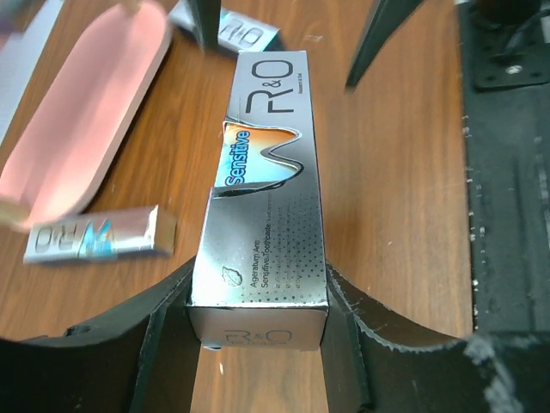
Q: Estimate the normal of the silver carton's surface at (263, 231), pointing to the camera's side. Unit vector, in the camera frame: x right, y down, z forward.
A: (-0.03, -0.68, -0.73)
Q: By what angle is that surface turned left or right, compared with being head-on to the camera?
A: 4 degrees left.
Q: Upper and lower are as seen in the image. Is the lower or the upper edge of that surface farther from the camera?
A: The upper edge.
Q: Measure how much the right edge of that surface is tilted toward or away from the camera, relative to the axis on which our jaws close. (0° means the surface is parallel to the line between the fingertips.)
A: 2 degrees toward the camera.
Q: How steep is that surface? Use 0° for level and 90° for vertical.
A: 26 degrees.
